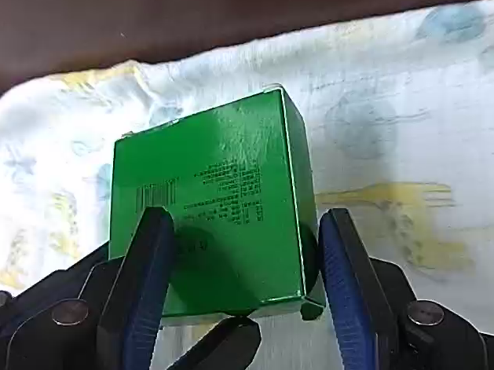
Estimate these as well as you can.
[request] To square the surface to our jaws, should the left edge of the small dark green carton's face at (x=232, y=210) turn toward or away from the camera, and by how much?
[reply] Turn it 24° toward the camera
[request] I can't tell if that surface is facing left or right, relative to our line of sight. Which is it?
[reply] Left
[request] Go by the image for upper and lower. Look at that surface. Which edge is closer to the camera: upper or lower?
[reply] The lower edge
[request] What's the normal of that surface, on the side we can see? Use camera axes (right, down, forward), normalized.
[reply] (-0.41, -0.27, -0.87)
